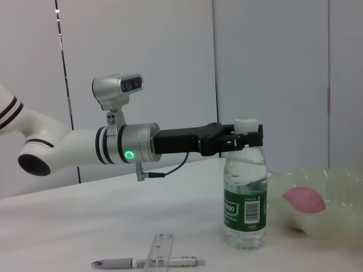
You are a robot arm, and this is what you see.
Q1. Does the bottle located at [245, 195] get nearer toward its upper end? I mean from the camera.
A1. Yep.

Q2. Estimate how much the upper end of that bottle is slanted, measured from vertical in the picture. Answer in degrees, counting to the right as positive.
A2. 0

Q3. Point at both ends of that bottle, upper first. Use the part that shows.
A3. [245, 145] and [246, 249]

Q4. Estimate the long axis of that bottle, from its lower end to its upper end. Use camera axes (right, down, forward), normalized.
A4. (-0.02, -0.99, -0.12)

